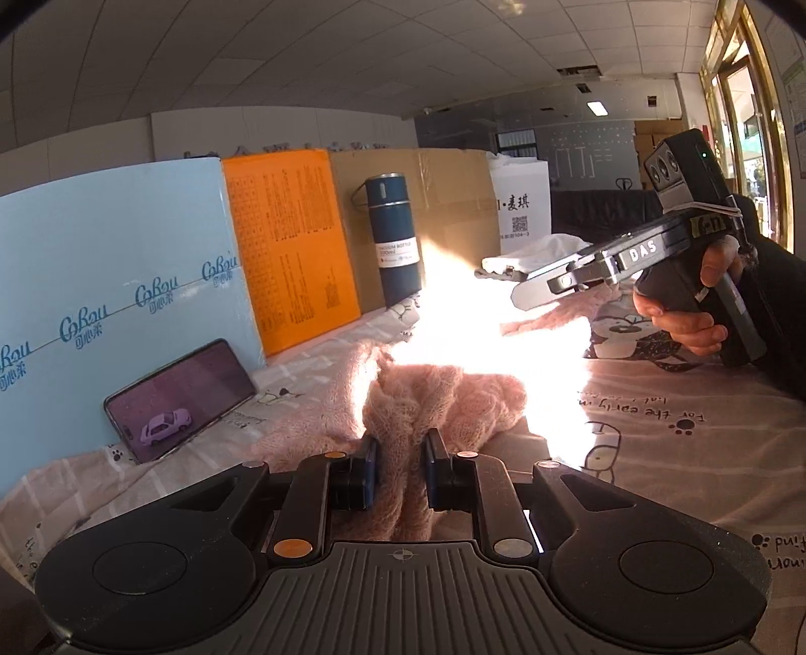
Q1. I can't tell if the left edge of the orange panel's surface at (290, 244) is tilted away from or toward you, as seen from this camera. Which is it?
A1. toward

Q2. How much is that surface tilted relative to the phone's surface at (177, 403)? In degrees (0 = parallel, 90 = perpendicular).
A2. 33 deg

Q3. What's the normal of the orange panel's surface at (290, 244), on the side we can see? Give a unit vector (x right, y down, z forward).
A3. (0.67, 0.09, -0.73)

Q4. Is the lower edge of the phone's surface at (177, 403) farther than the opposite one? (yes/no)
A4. no

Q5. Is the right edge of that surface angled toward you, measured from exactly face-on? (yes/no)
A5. no

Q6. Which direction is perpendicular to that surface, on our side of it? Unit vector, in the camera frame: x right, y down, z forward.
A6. (0.71, -0.45, -0.55)

